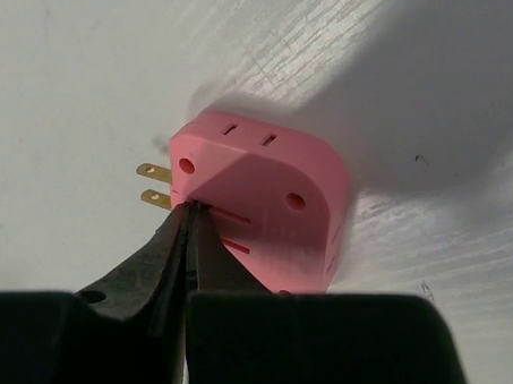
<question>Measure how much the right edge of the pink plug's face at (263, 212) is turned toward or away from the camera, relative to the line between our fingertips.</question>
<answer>Toward by 32°.</answer>
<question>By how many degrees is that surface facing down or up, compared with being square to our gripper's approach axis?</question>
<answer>Up by 14°.</answer>
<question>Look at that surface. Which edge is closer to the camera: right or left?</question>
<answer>Right.</answer>
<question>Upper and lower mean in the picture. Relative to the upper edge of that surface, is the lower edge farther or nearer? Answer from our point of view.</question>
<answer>Farther.</answer>
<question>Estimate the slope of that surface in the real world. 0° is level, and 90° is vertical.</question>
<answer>1°.</answer>
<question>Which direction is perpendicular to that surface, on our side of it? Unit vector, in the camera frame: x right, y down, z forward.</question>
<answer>(-0.46, 0.55, -0.70)</answer>
